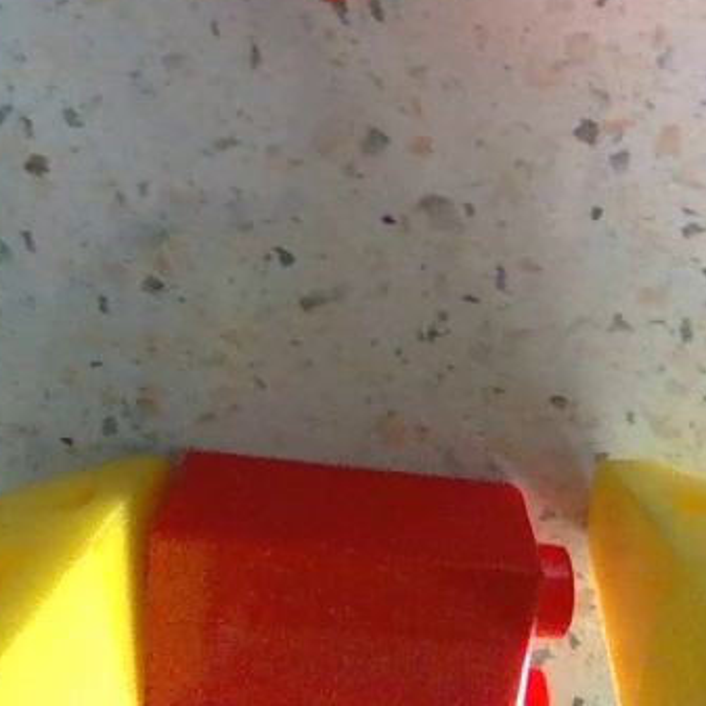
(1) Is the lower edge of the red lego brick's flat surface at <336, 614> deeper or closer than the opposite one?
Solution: deeper
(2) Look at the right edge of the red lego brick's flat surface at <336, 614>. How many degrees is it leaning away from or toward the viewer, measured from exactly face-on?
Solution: toward the viewer by 5°
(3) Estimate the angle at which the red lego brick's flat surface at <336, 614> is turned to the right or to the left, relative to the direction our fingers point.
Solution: to the left by 1°
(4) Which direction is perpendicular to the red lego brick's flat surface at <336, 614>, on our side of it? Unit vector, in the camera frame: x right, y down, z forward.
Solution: (-0.05, 0.39, -0.92)
